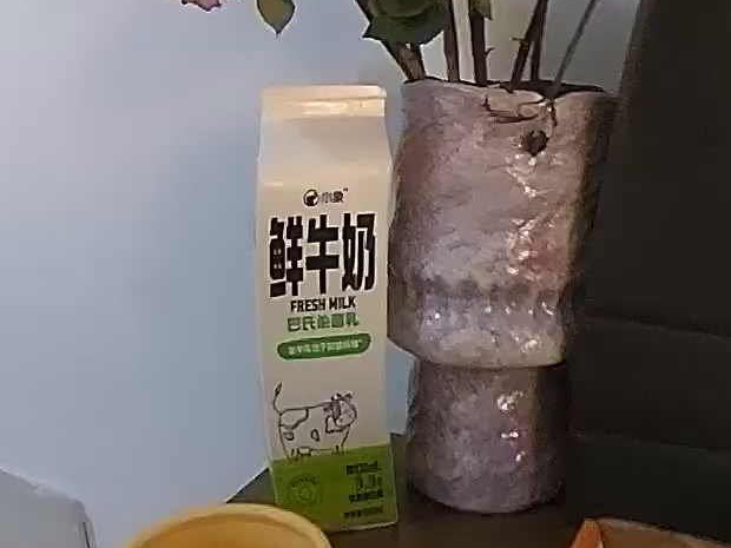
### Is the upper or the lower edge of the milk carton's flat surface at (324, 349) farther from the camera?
lower

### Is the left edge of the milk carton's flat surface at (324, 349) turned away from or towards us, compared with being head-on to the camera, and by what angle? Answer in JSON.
{"direction": "towards", "degrees": 6}

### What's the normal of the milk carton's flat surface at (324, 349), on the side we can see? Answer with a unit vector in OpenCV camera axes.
(0.13, 0.22, -0.97)

